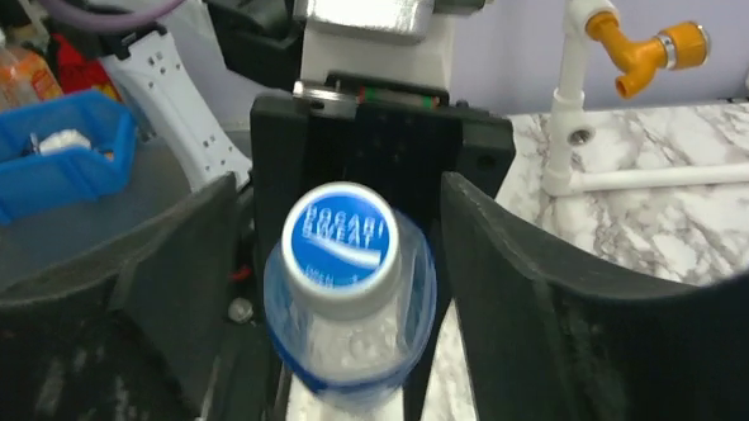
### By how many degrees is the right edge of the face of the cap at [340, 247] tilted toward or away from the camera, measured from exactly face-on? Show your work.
Normal (right, down, forward): (-0.02, -0.38, -0.92)
Result: Toward by 5°

